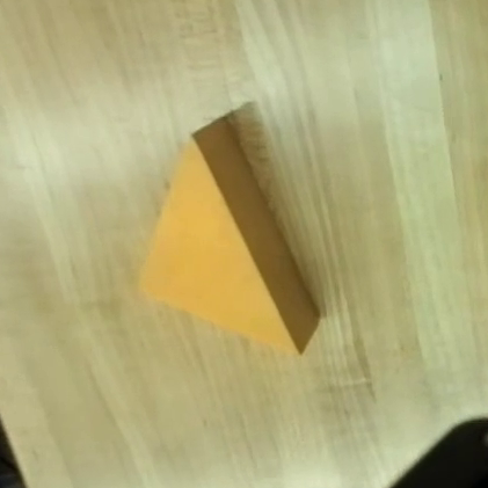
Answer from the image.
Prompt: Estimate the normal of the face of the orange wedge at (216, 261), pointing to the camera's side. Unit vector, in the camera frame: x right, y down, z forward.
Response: (-0.29, 0.33, -0.90)

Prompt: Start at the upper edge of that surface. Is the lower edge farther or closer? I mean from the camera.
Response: Farther.

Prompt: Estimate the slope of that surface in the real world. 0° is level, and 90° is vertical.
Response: 1°.

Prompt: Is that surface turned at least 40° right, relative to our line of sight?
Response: No.

